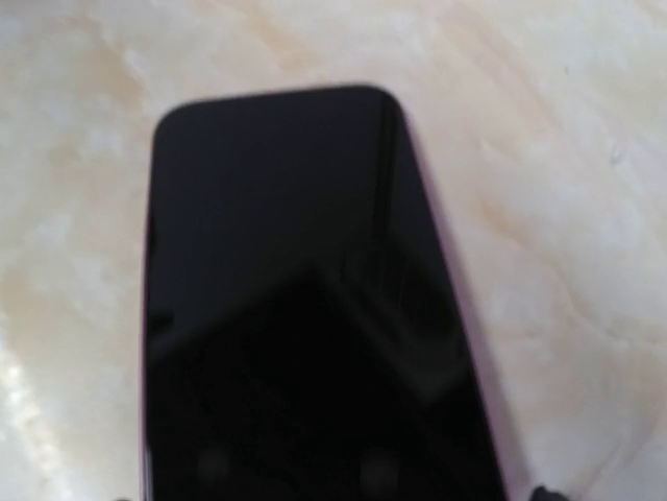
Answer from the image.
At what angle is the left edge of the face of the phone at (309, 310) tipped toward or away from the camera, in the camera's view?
1 degree toward
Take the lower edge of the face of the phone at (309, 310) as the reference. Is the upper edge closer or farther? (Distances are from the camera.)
farther
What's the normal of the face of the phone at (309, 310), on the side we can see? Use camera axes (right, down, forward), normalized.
[0.06, -0.48, -0.87]
